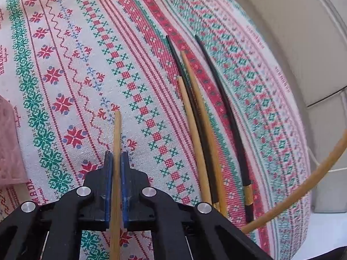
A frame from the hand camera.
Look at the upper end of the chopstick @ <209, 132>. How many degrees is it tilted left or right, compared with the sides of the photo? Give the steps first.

Ends: upper <181, 50>; lower <224, 217>
Result: 14 degrees left

